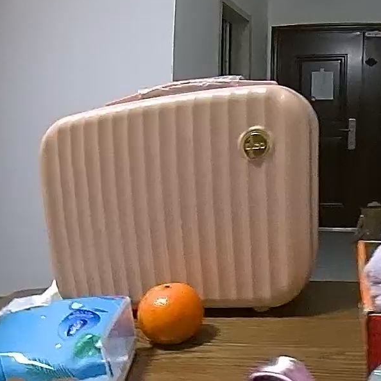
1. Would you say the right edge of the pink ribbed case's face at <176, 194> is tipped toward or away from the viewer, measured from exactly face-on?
toward the viewer
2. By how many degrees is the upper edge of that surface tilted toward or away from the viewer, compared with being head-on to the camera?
7 degrees toward the viewer
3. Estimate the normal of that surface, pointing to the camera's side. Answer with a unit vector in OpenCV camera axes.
(-0.33, 0.11, -0.94)
